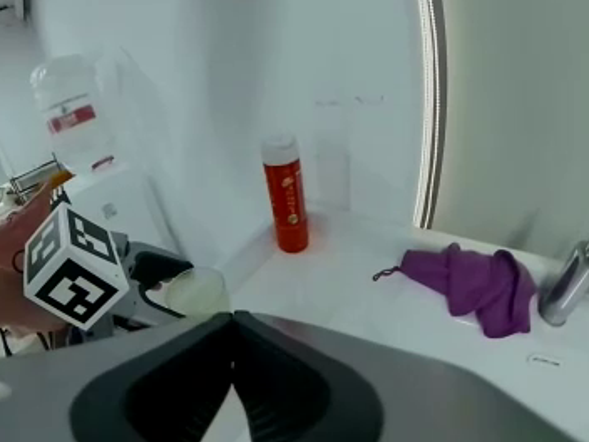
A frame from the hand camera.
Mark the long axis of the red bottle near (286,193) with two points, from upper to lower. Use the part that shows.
(277,135) and (294,252)
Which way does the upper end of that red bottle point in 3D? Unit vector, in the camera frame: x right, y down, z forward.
(-0.10, -0.82, -0.57)
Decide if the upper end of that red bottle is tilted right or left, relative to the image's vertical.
left
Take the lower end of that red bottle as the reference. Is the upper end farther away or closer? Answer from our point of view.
closer
